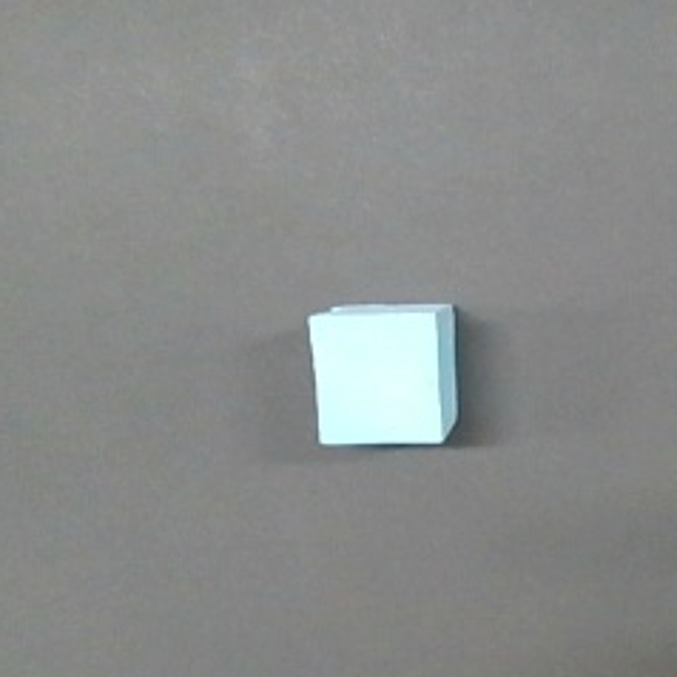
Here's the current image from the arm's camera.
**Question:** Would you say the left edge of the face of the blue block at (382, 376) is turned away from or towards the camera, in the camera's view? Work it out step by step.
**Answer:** Normal (right, down, forward): (-0.22, 0.10, -0.97)
Result: away

